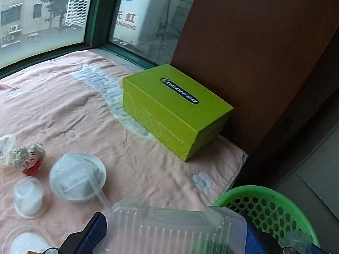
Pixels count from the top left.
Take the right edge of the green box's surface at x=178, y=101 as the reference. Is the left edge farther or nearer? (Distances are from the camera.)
nearer
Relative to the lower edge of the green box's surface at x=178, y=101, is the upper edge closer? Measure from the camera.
no
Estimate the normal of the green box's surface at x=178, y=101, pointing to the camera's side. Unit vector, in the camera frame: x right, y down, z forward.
[0.19, -0.70, -0.69]
